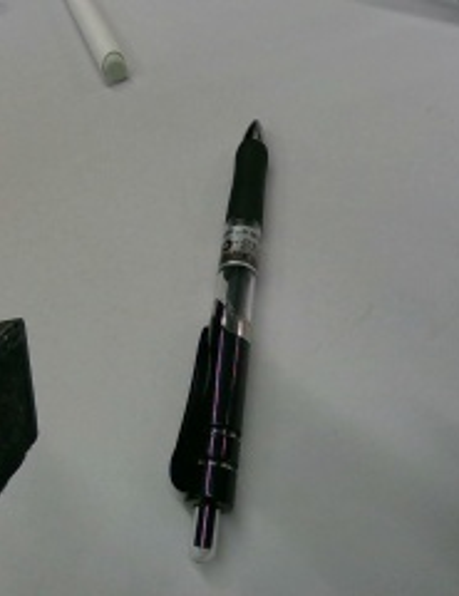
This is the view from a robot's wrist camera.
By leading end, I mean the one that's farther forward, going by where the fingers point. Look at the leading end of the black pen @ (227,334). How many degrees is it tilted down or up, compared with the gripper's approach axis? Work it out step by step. Ends: upper (261,123); lower (192,556)
Axis, lower to upper (right, down, forward): x=0.14, y=-0.82, z=0.55
Fingers: x=0.02, y=-0.31, z=0.95
Result: Up by 38°
